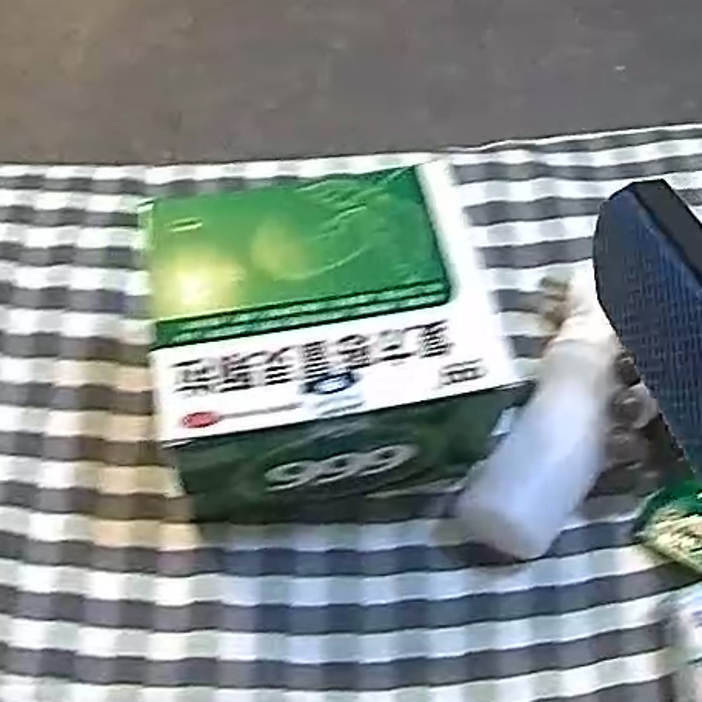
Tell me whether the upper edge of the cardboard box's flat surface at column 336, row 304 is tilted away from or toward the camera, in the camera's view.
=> Away
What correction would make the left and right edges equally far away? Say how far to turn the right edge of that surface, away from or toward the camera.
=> Turn it toward the camera by 4°
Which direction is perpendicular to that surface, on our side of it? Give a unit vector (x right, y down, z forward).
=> x=0.07, y=-0.43, z=-0.90
